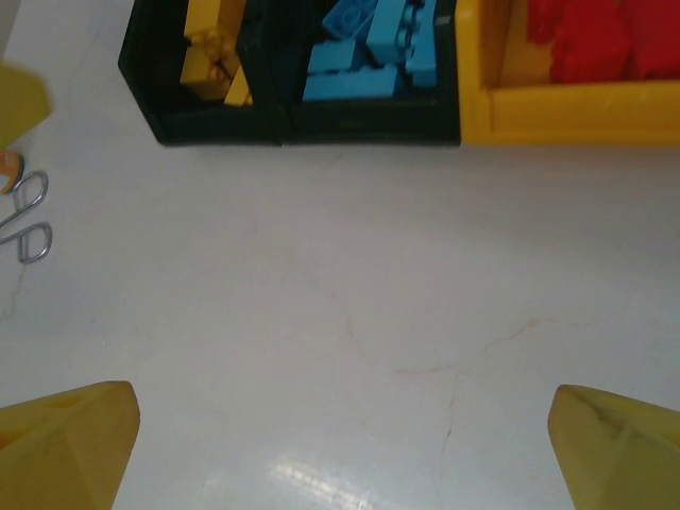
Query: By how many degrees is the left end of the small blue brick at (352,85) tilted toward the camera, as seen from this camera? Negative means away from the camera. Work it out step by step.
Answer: Ends: left (302,90); right (404,81)
Axis, right to left (right, down, forward): x=-0.90, y=-0.09, z=0.43
Result: -24
